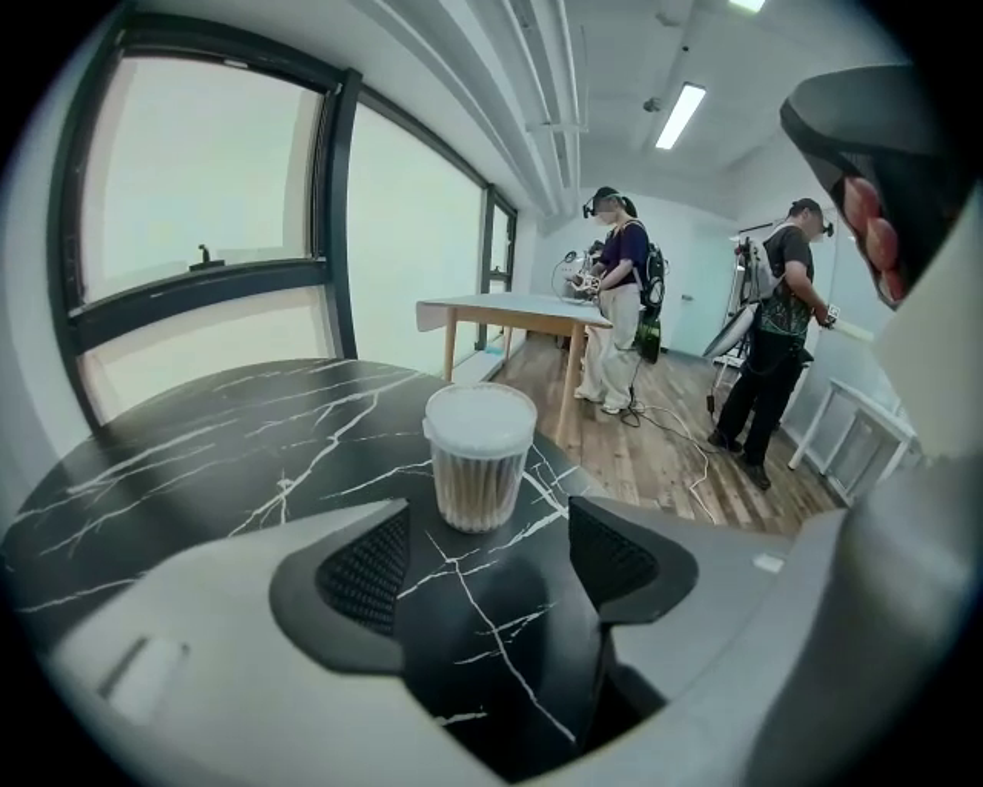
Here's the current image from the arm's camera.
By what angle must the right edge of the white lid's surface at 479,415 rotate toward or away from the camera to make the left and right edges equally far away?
turn it 5 degrees toward the camera
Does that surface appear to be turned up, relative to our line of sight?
yep
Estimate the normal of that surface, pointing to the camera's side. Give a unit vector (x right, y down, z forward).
(0.08, -0.83, -0.54)
